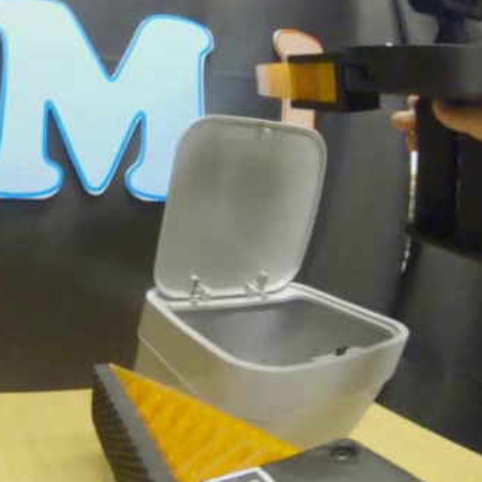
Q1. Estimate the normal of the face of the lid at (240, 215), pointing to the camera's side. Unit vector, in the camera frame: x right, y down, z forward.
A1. (0.57, 0.25, -0.78)

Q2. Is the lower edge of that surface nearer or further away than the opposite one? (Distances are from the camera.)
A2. Further away

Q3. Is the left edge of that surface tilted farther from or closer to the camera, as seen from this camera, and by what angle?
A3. Closer to the camera by 36 degrees

